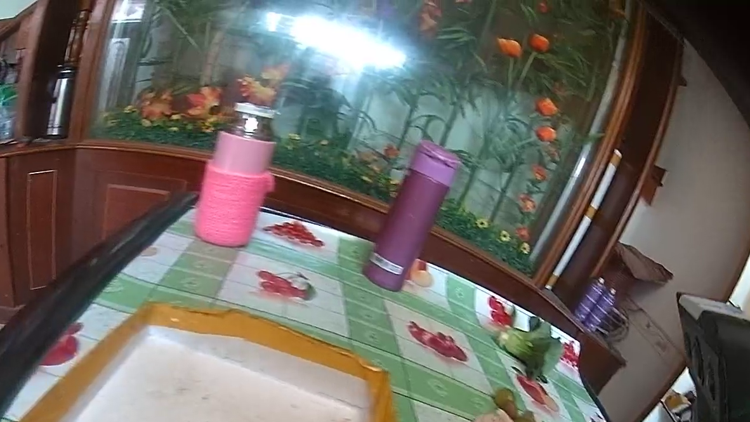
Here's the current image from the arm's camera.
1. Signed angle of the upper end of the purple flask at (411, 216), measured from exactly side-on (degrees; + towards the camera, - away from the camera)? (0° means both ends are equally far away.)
7
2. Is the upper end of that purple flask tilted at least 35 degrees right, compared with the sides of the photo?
no
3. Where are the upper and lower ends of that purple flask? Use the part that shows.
(440, 146) and (380, 286)
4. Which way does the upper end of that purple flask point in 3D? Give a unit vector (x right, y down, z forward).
[0.37, -0.92, -0.15]
